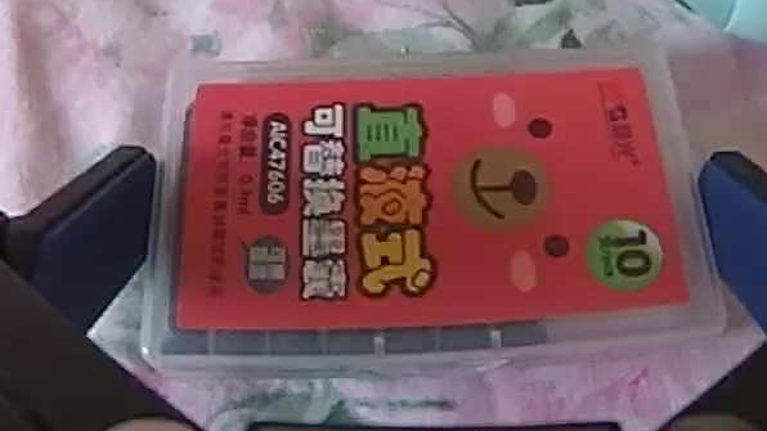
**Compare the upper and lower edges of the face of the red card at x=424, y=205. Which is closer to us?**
the lower edge

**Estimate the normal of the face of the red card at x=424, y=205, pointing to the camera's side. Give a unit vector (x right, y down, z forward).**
[-0.03, -0.37, -0.93]

